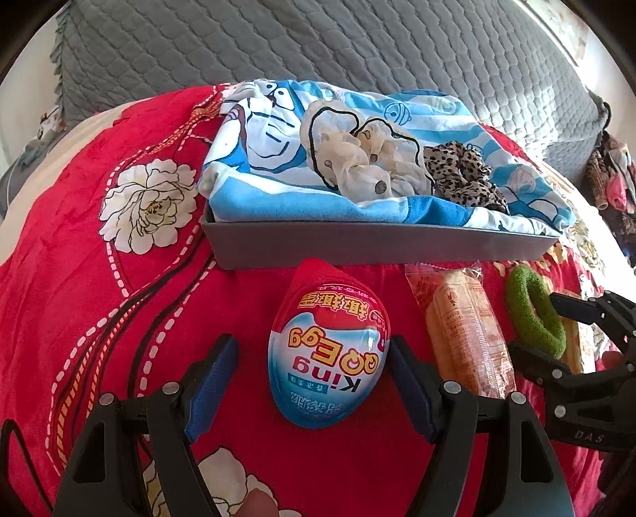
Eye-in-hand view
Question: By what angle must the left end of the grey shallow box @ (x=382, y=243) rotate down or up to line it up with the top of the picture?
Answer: 0 degrees

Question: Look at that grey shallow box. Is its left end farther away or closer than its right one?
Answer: Closer

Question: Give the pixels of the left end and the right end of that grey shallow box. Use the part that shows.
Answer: (x=202, y=248) and (x=556, y=250)

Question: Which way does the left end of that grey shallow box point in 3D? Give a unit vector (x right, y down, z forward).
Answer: [-0.98, 0.03, -0.18]

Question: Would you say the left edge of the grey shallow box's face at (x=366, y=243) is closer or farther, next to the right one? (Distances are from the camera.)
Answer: Closer

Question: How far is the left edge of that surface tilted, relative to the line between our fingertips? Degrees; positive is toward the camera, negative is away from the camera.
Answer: 7

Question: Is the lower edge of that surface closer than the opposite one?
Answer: No

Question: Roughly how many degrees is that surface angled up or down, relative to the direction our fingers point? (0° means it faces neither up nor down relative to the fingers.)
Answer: 43 degrees down

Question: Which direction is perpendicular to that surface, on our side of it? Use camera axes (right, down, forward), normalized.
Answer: [0.12, 0.81, -0.57]

